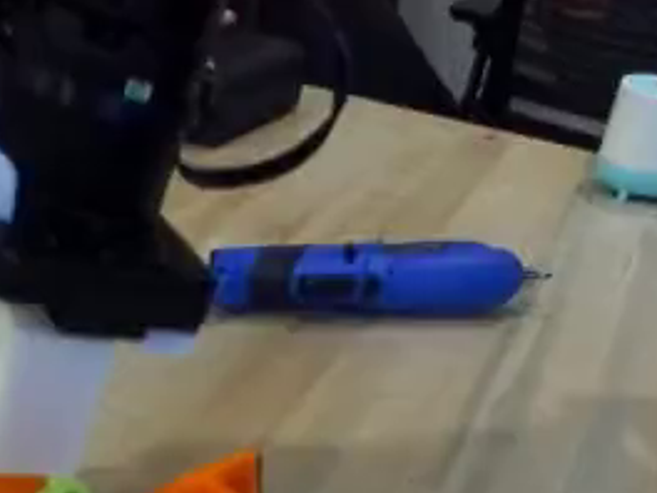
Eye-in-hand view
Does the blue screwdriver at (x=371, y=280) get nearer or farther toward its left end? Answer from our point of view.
nearer
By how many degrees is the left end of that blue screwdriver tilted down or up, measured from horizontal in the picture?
0°
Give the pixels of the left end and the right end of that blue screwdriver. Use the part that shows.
(x=210, y=281) and (x=538, y=279)
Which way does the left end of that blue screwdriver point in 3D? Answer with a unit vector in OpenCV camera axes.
(-0.99, -0.01, -0.16)
